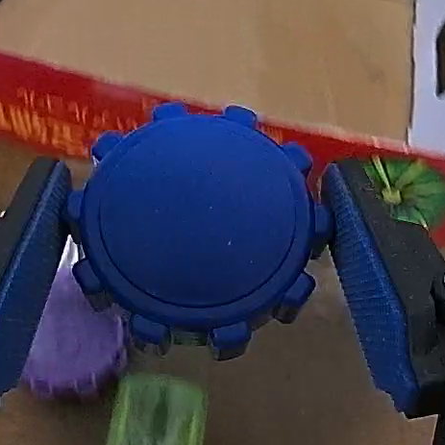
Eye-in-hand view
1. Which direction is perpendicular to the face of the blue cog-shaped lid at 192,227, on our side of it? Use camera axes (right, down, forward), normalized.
[0.06, -0.29, -0.96]
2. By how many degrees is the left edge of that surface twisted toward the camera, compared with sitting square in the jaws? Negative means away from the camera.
1
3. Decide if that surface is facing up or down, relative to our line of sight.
up
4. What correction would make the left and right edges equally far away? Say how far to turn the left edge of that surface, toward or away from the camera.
turn it 1 deg away from the camera
